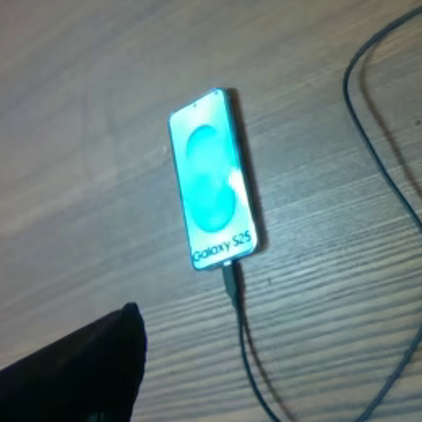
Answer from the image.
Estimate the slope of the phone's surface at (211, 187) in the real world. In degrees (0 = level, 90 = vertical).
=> 2°.
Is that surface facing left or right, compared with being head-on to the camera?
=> Left.
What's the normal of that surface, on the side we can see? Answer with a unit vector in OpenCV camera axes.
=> (-0.70, -0.05, -0.71)
